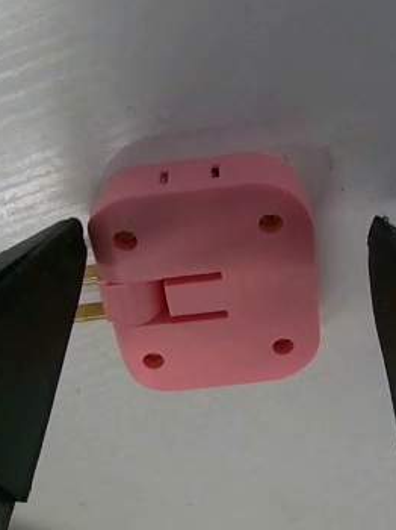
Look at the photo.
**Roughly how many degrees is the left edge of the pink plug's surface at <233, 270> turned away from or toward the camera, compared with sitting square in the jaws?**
toward by 2°

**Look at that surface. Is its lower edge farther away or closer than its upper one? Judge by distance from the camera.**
farther away

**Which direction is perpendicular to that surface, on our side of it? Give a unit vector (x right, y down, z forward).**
(-0.04, 0.59, -0.81)

